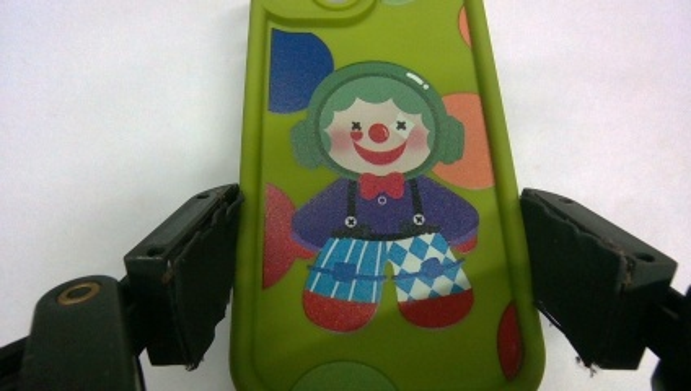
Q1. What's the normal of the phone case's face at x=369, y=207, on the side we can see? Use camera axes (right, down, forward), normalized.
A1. x=0.02, y=-0.28, z=-0.96

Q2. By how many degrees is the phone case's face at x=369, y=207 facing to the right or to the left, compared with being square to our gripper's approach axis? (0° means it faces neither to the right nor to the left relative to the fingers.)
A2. right by 2°

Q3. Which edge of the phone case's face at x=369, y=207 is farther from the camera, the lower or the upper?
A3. upper

